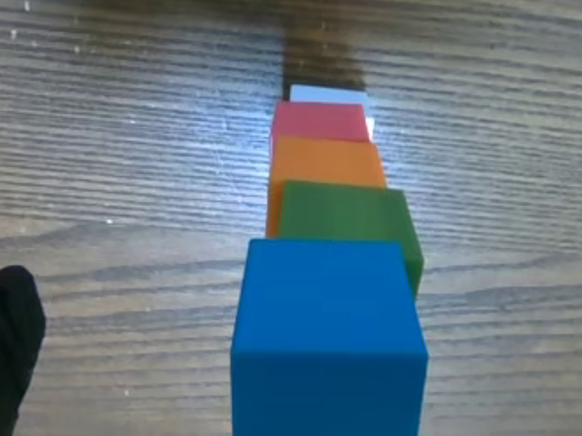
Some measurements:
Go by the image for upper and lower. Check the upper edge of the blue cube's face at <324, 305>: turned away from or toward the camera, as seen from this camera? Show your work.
Normal (right, down, forward): (-0.01, -0.81, -0.58)
Result: away from the camera
